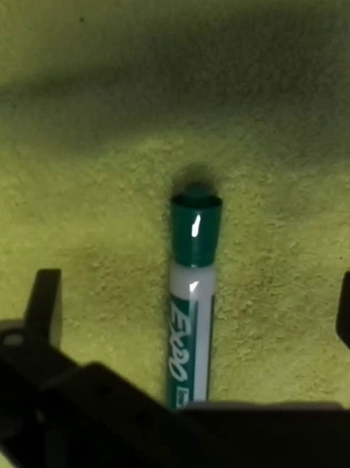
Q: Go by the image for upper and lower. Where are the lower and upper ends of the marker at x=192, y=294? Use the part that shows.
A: x=185, y=410 and x=198, y=184
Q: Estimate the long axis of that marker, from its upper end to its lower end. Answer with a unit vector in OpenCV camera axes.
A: (-0.04, 0.91, 0.41)
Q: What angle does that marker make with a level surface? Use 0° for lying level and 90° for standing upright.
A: 0 degrees
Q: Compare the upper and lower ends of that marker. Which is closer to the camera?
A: upper
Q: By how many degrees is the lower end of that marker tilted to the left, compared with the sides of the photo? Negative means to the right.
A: 3
